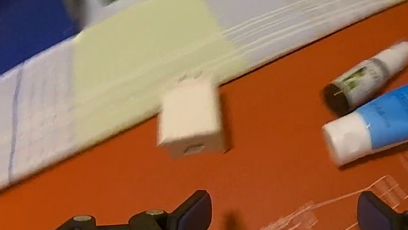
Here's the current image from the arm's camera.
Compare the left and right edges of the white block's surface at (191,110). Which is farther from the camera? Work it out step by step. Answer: Normal (right, down, forward): [-0.22, -0.61, -0.76]
Result: Left
